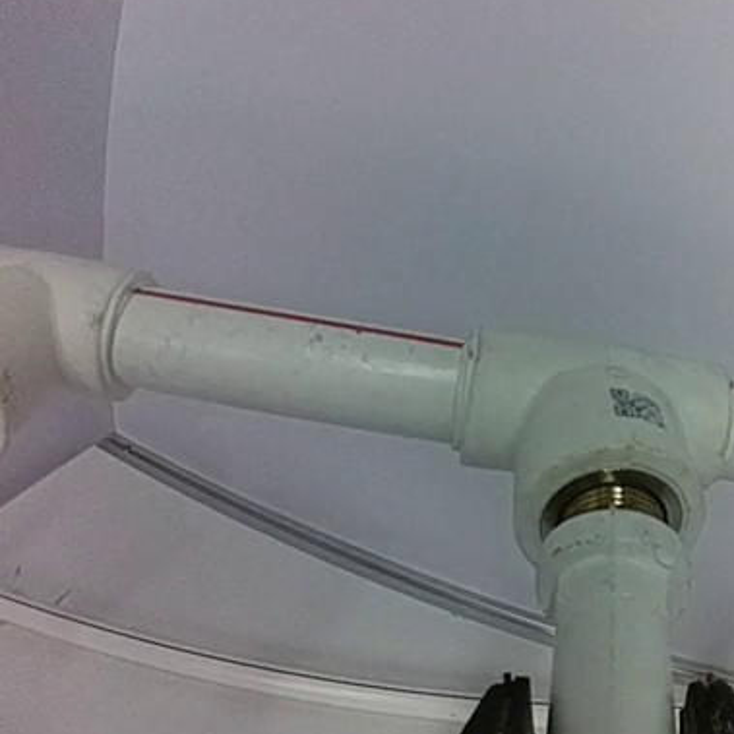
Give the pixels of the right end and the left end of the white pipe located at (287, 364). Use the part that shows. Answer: (458, 394) and (116, 331)
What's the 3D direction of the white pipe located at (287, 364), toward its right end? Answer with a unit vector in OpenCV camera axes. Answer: x=0.97, y=0.17, z=-0.20
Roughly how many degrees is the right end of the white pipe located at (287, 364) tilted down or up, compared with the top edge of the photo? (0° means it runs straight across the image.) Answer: 10 degrees down
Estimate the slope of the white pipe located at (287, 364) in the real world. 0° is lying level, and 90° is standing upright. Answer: 1 degree
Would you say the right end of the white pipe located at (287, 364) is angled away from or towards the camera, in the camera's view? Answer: Towards the camera
